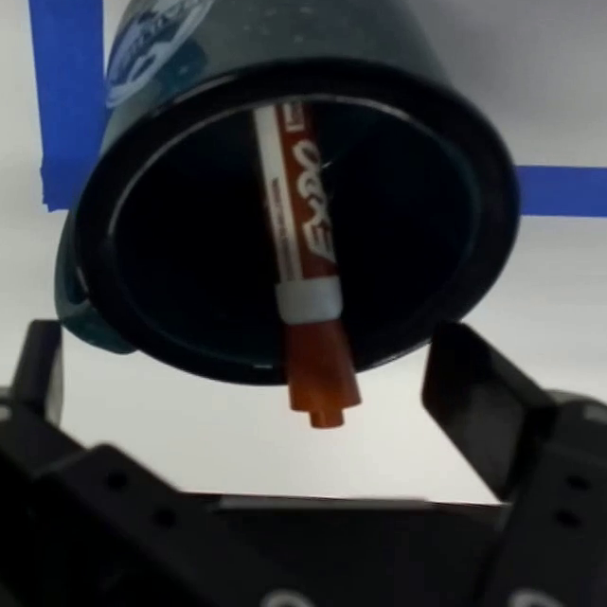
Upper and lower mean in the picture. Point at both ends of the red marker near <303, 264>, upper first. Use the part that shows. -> <280, 103> and <327, 427>
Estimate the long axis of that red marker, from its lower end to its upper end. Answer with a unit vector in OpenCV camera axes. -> (-0.13, -0.99, -0.04)
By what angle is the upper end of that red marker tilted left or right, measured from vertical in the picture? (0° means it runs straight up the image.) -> 8° left
